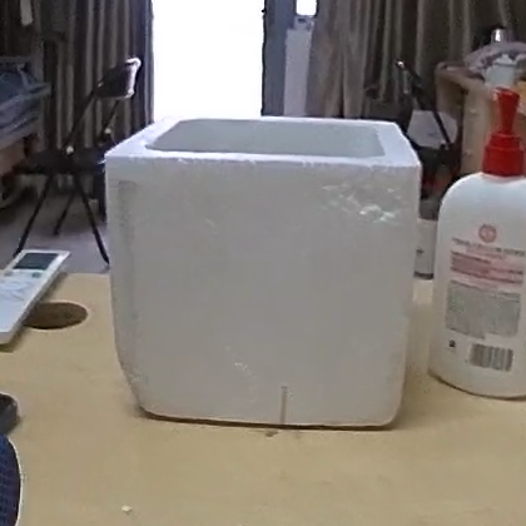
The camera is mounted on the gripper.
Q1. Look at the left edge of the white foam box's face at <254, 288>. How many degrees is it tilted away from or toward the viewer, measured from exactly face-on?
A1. 5 degrees away

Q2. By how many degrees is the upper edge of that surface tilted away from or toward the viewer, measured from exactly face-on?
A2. 21 degrees toward

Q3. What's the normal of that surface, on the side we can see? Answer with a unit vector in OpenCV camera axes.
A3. x=-0.08, y=0.32, z=-0.94

